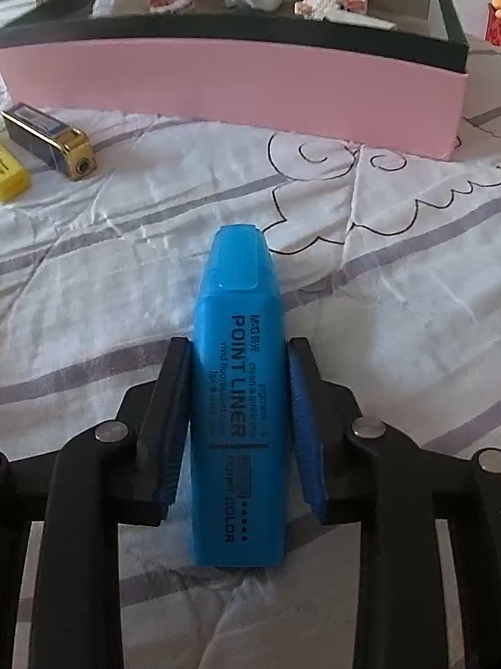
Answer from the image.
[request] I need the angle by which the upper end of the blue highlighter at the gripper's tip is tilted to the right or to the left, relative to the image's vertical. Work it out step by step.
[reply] Ends: upper (236, 224); lower (238, 568)
Result: 0 deg
